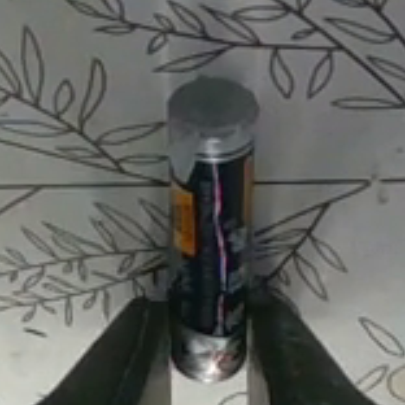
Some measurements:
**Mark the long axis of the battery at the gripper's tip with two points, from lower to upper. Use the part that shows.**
[205, 380] and [214, 79]

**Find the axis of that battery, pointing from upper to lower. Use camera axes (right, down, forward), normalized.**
[-0.02, 0.78, 0.63]

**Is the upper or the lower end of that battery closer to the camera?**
Upper.

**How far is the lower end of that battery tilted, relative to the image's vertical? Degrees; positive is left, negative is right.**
2

